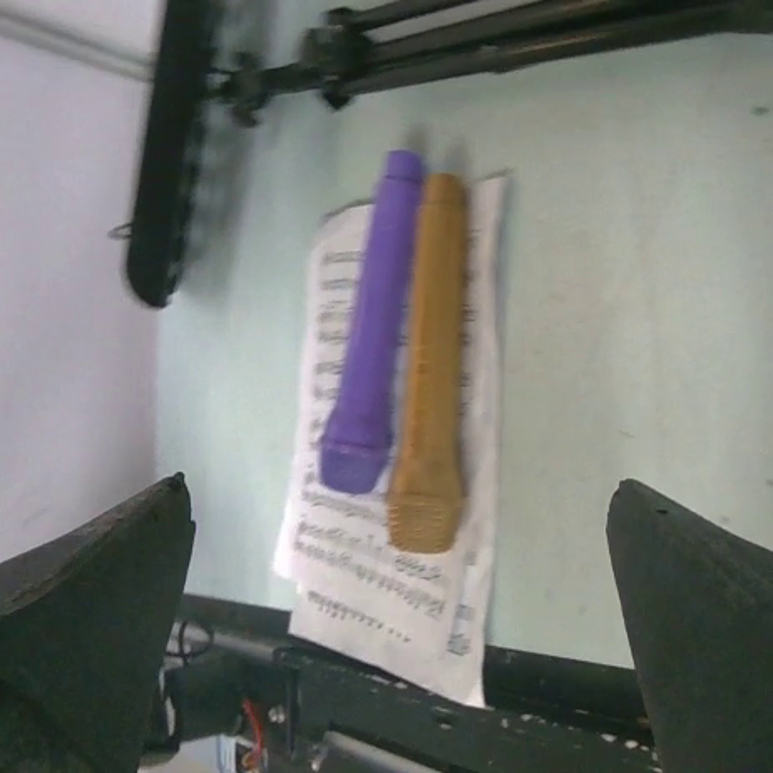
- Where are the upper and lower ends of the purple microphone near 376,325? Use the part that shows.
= 404,150 and 350,493
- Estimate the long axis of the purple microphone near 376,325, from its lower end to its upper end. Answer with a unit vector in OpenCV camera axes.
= (0.15, -0.99, 0.01)
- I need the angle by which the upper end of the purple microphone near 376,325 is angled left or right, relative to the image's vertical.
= 9° right.
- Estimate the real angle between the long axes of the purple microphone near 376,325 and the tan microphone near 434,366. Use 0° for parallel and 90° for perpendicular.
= 9°.
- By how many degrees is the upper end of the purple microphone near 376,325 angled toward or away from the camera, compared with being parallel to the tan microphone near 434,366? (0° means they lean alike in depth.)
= 7° toward the camera.
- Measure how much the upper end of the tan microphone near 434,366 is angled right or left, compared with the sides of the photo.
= 3° right.
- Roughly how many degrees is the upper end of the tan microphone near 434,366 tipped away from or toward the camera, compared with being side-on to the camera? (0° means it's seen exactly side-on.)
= 11° away from the camera.
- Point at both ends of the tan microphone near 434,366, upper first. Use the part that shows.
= 443,174 and 425,553
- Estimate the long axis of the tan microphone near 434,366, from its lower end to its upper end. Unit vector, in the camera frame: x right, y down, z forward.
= (0.06, -0.99, 0.14)
